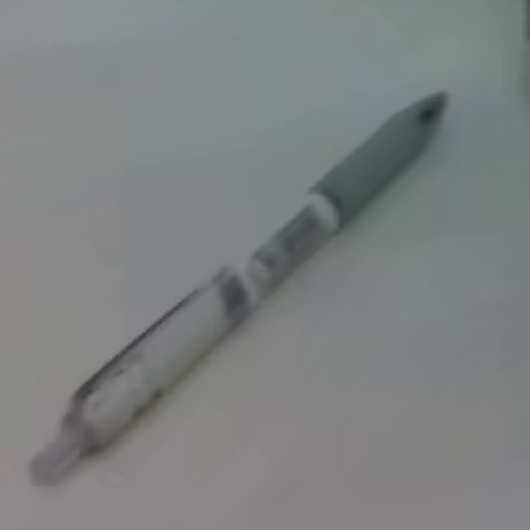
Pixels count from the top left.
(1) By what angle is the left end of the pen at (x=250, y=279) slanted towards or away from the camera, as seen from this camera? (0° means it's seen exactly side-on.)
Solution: towards by 34 deg
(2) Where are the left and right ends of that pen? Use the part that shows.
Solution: (x=32, y=477) and (x=448, y=100)
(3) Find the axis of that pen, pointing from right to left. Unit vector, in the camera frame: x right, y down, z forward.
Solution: (-0.62, 0.55, -0.56)
